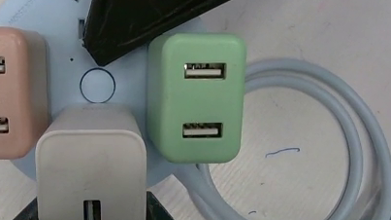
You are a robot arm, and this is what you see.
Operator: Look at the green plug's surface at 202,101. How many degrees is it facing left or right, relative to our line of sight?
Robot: right by 14°
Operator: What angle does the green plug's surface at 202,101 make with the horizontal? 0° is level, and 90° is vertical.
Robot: 20°
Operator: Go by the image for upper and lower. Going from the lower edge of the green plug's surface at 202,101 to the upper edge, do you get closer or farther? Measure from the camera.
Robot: closer
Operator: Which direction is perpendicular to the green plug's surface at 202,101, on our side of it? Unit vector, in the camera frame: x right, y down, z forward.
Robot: x=0.23, y=0.19, z=-0.95
